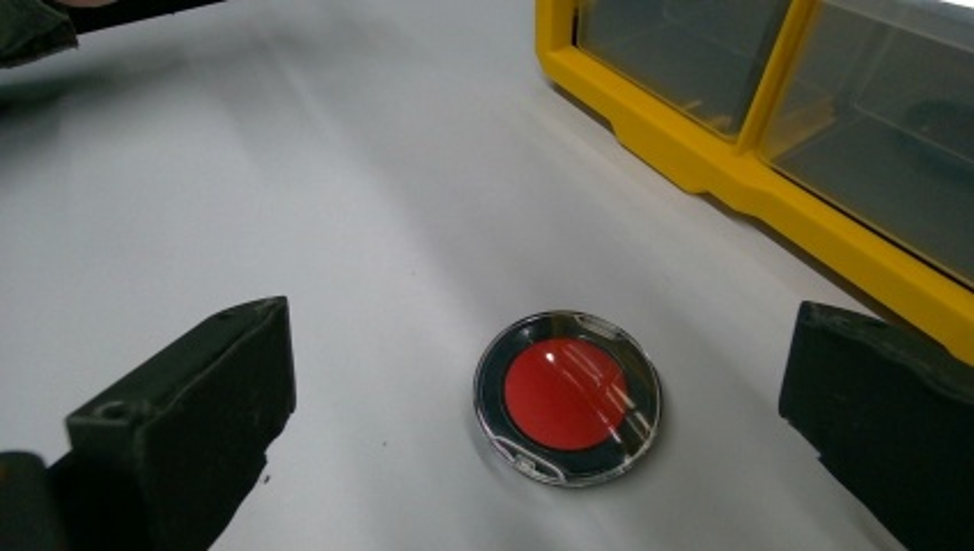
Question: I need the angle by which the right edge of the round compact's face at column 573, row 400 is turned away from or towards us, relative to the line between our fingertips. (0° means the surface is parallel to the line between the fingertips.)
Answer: 4 deg towards

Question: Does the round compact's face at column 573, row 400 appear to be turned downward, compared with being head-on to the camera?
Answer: no

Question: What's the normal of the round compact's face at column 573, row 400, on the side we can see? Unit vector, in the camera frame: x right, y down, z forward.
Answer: x=-0.06, y=-0.61, z=-0.79

